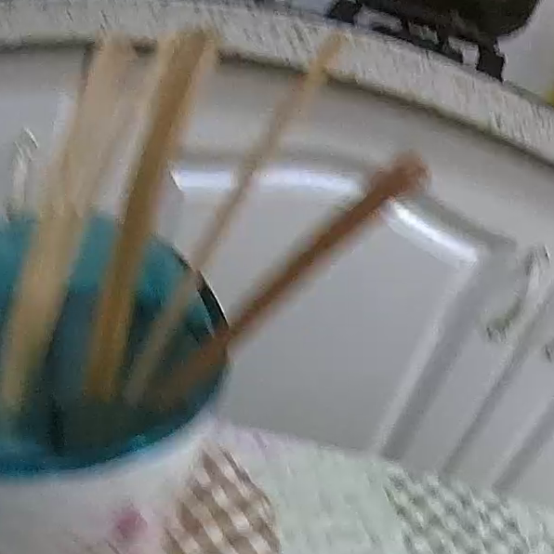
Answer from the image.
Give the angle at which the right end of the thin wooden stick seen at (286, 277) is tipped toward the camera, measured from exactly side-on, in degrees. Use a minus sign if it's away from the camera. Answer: 7
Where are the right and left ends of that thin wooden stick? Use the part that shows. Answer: (423, 162) and (161, 407)
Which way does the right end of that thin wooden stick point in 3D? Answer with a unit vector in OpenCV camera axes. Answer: x=0.69, y=-0.71, z=-0.12
